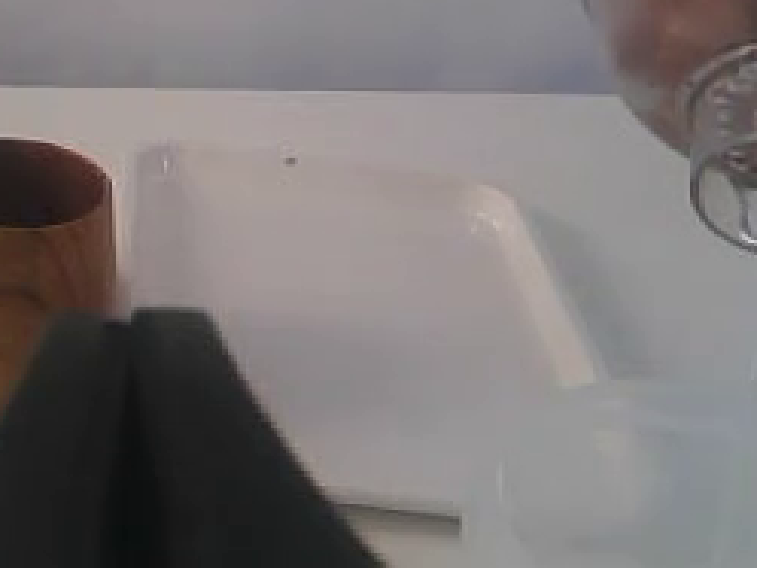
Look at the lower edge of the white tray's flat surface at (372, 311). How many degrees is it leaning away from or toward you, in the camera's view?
Toward by 61°
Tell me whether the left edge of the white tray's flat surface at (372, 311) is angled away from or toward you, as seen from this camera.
Toward
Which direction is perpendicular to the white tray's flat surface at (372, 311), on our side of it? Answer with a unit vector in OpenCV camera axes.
[0.16, -0.87, -0.47]
